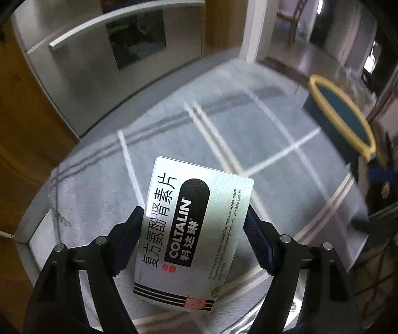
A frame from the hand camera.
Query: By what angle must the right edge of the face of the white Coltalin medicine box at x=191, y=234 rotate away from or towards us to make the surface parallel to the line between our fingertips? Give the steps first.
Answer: Normal (right, down, forward): [0.04, -0.09, -0.99]
Line between the fingertips: [1.00, 0.01, 0.06]
Result: Turn it away from us by 1°
